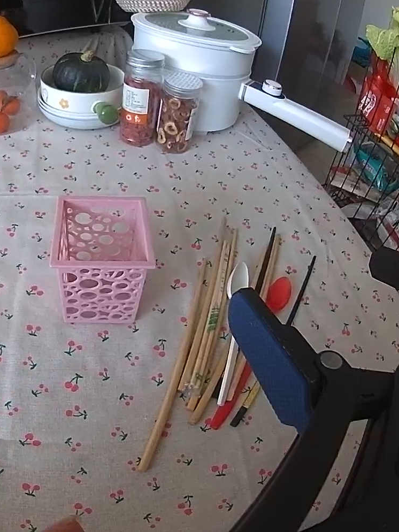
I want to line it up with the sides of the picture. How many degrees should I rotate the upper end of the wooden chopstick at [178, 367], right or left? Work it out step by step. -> Ends: upper [205, 258]; lower [141, 471]
Result: Turn it 17 deg left
